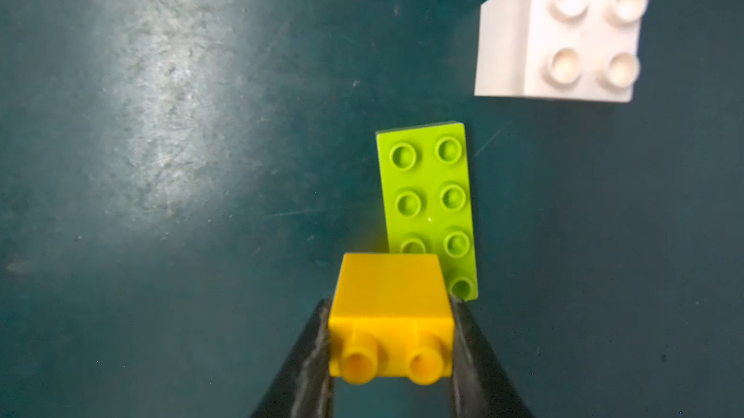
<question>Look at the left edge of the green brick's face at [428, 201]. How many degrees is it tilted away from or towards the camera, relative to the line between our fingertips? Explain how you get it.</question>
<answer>Normal (right, down, forward): (0.06, 0.26, -0.96)
Line between the fingertips: (1.00, 0.01, -0.02)
Result: 5 degrees towards</answer>
